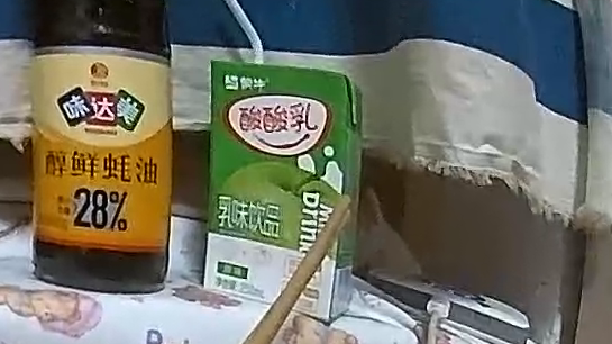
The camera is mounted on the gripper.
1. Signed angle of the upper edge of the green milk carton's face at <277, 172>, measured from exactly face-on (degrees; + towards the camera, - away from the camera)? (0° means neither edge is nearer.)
-3
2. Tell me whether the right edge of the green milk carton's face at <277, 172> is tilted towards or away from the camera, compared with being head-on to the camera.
towards the camera
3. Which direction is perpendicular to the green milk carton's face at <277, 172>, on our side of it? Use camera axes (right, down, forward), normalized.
[-0.23, -0.06, -0.97]
